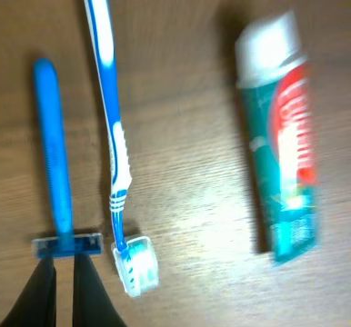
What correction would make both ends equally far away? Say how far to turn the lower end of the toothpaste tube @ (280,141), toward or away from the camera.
turn it 30 deg toward the camera
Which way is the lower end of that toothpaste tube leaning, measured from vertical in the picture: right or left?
right
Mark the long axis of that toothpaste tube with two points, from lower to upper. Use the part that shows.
(298,265) and (262,19)
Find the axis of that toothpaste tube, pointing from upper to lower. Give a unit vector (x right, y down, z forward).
x=0.23, y=0.86, z=0.46
